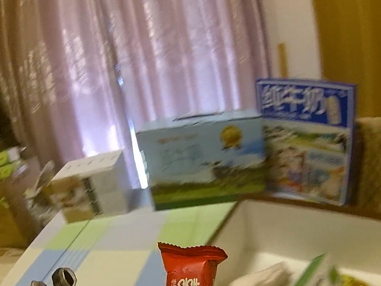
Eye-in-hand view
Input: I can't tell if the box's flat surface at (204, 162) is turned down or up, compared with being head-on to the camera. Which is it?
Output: down
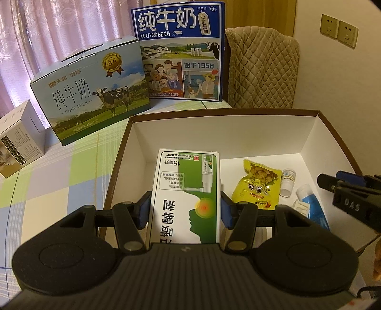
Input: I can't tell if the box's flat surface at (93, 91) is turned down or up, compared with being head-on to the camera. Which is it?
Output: down
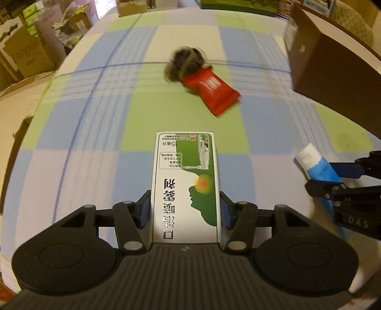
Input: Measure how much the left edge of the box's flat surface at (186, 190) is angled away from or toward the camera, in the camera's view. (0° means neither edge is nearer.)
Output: 0°
